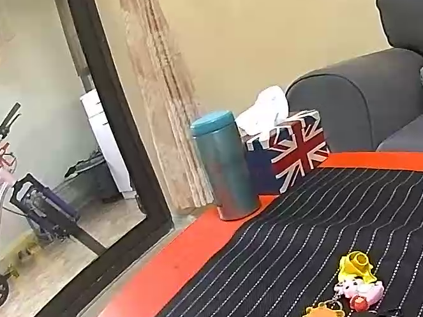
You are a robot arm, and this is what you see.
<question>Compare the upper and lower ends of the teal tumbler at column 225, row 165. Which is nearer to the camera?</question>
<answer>Upper</answer>
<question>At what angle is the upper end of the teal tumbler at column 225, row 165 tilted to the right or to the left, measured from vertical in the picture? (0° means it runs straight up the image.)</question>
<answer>Left by 17 degrees</answer>
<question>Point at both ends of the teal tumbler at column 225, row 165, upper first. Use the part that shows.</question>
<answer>column 209, row 113 and column 241, row 217</answer>
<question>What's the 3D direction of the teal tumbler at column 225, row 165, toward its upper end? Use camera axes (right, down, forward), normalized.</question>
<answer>[-0.31, -0.92, -0.23]</answer>
